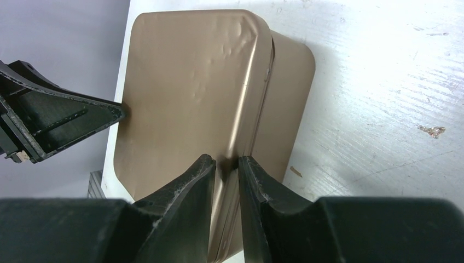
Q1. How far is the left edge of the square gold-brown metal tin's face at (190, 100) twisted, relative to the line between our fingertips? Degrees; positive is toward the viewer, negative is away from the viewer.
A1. -46

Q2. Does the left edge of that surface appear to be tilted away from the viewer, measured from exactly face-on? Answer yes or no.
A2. Yes

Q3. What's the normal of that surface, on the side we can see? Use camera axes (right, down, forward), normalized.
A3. (-0.71, 0.01, -0.70)

